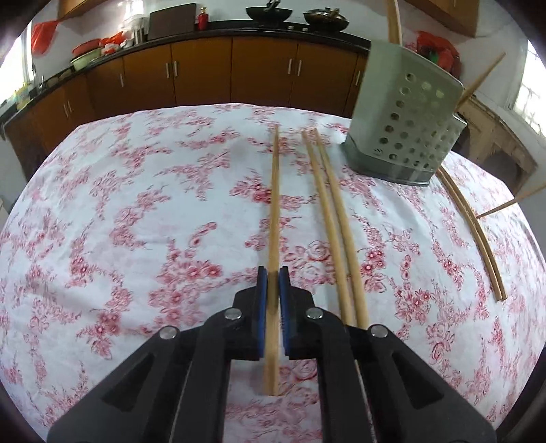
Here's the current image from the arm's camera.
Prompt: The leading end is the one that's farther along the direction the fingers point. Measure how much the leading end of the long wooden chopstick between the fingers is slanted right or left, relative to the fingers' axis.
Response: 2 deg right

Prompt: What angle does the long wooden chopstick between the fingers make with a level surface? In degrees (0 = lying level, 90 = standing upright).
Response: 1 deg

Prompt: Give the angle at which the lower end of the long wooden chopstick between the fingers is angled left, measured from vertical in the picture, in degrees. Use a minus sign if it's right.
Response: 1

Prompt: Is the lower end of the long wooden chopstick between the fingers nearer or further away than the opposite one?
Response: Nearer

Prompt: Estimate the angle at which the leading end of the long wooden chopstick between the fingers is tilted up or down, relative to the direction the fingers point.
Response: 37 deg up

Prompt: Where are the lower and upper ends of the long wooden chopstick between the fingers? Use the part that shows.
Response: (270, 395) and (275, 125)

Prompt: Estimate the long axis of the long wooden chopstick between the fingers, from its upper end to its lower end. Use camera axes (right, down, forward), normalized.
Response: x=-0.02, y=0.79, z=-0.62

